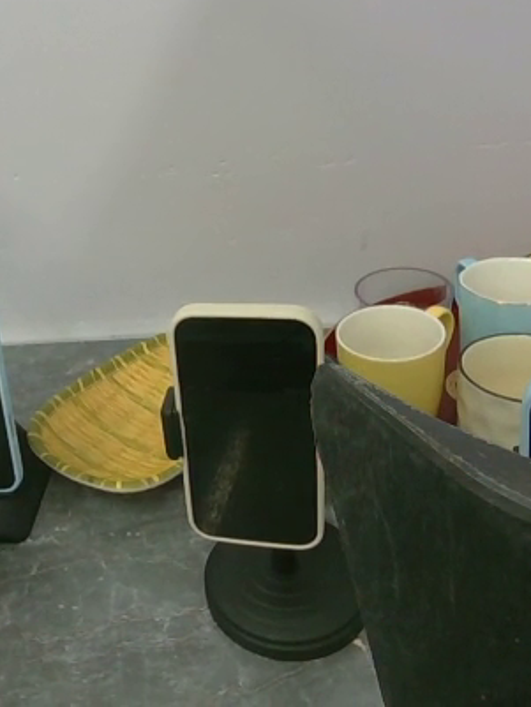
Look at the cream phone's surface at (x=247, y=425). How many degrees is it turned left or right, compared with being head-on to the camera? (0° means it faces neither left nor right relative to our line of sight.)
left by 7°
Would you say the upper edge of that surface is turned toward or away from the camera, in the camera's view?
toward
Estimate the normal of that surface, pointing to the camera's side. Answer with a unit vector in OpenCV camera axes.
(-0.06, 0.52, -0.85)
